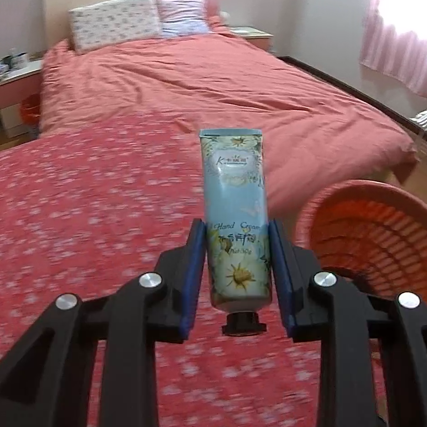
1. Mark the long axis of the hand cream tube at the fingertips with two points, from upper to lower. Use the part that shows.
(230, 128) and (243, 335)
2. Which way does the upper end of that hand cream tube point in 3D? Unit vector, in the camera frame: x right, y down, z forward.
x=-0.02, y=-0.92, z=0.40
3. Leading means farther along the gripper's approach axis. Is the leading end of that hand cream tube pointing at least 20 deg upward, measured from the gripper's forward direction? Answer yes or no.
Yes
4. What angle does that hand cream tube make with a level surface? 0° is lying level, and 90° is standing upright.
19 deg
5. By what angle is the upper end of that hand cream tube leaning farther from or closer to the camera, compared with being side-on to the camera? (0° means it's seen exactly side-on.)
Farther by 23 deg
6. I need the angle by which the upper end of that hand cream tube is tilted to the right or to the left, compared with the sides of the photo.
Left by 4 deg
